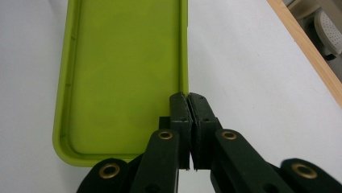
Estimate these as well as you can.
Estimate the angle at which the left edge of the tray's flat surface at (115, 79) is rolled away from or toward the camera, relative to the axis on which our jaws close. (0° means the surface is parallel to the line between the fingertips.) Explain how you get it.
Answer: Normal (right, down, forward): x=0.06, y=-0.16, z=-0.98
Line between the fingertips: x=1.00, y=0.01, z=0.01
Result: Toward by 3°
